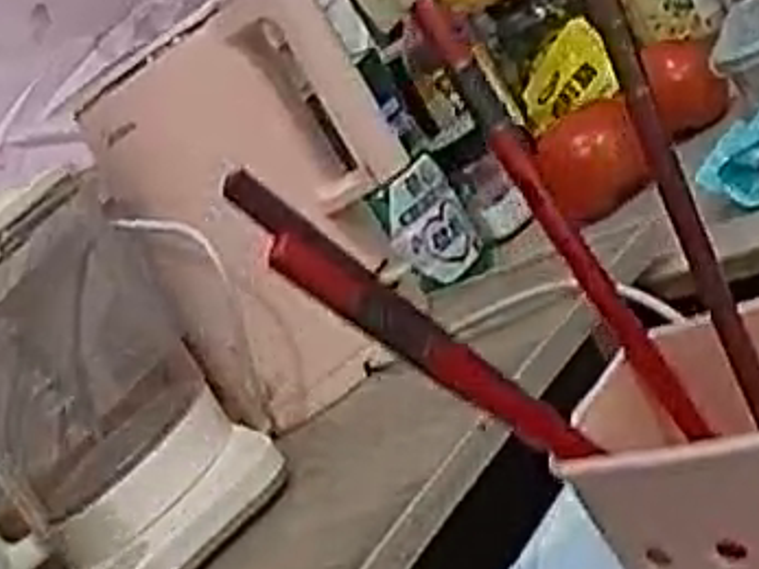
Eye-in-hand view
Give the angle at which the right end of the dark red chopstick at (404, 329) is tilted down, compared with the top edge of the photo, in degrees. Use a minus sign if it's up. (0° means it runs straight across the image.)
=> 37
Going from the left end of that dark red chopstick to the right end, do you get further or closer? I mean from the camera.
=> further
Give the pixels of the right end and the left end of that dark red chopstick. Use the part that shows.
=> (595, 466) and (220, 187)
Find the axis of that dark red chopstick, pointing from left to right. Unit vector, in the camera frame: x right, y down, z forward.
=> x=0.80, y=0.57, z=0.18
